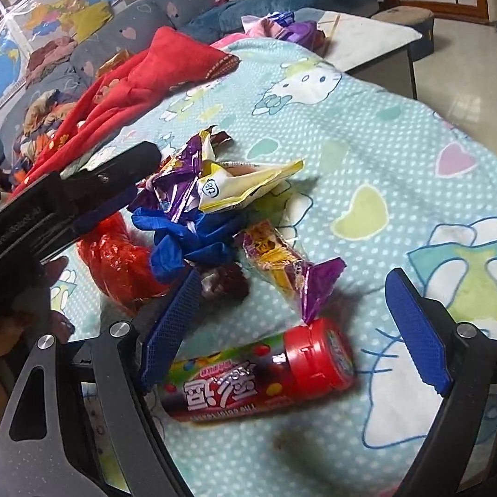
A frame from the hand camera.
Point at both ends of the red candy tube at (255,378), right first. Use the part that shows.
(347,343) and (160,399)
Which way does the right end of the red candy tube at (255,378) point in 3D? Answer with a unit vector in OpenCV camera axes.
x=0.87, y=-0.42, z=-0.26
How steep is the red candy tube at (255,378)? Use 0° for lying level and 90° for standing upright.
0°
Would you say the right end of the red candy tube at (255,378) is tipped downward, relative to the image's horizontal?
No
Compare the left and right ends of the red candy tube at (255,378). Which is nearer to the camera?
Right
